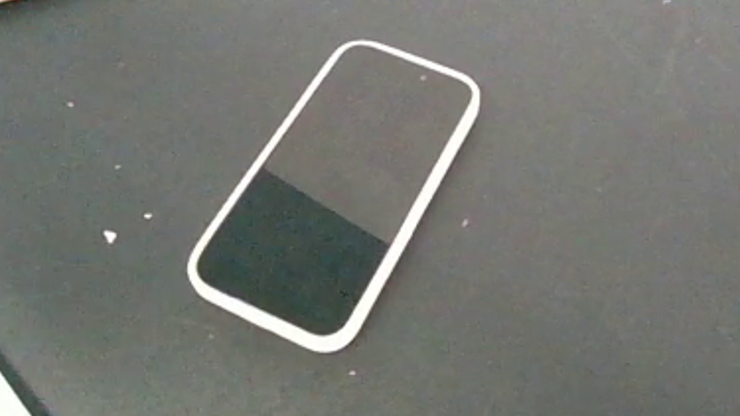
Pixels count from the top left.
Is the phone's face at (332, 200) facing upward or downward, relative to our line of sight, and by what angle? up by 32°
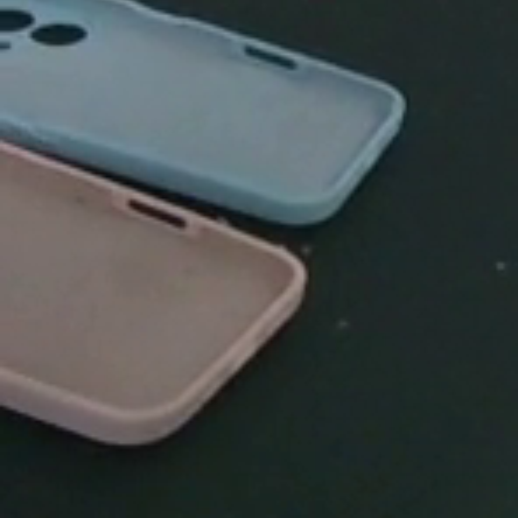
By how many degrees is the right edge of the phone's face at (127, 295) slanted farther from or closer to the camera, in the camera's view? farther by 6°
